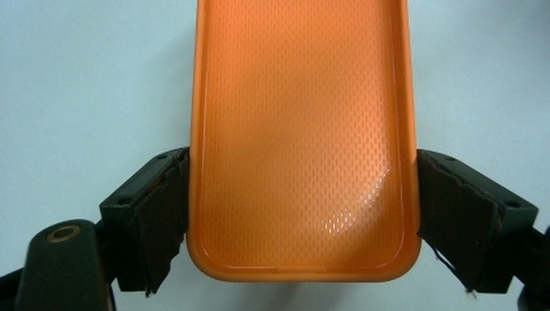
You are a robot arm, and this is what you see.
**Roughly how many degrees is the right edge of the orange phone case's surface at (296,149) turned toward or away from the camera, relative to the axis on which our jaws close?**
toward by 1°

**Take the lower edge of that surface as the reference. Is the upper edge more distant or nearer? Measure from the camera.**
more distant

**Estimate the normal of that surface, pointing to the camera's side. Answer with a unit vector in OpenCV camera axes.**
[-0.01, -0.13, -0.99]

